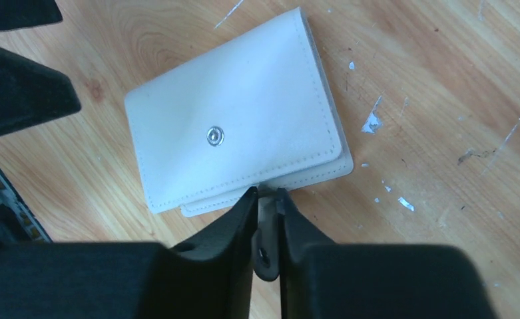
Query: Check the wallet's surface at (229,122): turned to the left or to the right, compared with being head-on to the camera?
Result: to the left
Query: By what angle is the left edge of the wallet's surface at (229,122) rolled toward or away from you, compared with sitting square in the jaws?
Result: 19 degrees away from me
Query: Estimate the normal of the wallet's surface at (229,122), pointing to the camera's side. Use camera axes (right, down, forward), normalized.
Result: [-0.39, 0.01, -0.92]
